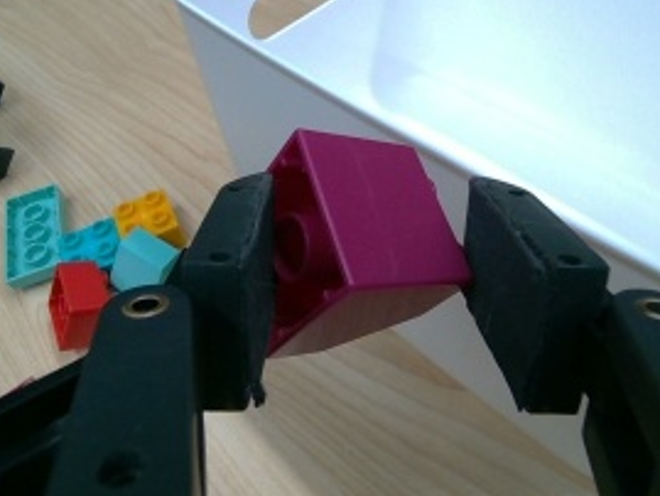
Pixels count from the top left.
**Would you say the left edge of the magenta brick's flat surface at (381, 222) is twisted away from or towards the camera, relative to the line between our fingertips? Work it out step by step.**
Normal (right, down, forward): x=0.40, y=-0.45, z=-0.80
Line between the fingertips: x=1.00, y=0.00, z=0.01
Result: Towards the camera

